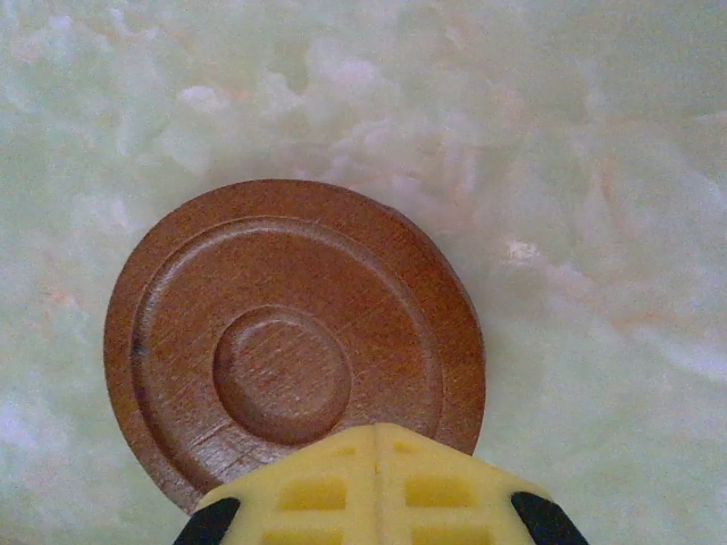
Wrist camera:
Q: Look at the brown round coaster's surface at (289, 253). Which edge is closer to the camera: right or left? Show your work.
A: Normal (right, down, forward): [-0.18, 0.18, -0.97]
Result: The right edge.
